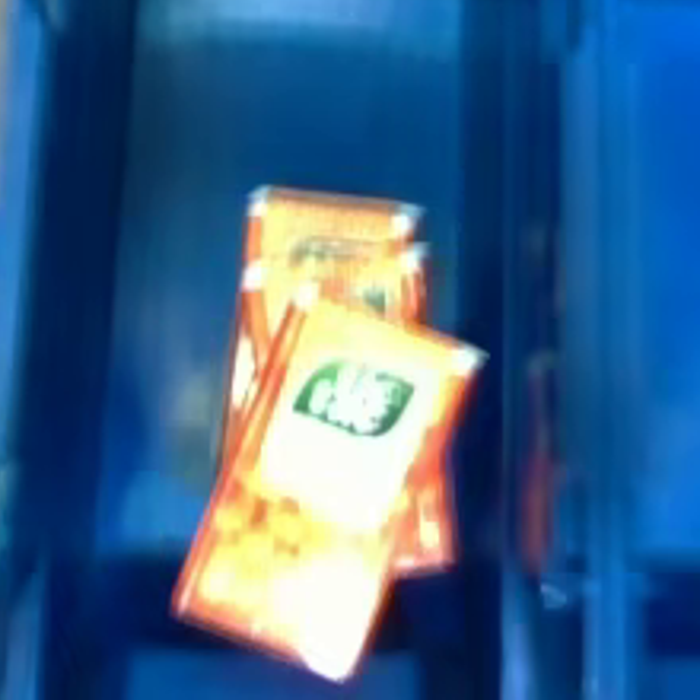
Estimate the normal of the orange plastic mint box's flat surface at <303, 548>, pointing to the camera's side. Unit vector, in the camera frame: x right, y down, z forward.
[-0.04, 0.23, -0.97]
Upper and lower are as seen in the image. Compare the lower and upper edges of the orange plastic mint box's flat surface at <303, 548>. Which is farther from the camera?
The lower edge.
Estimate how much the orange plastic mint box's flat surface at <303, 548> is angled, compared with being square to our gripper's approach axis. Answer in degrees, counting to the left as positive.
-1
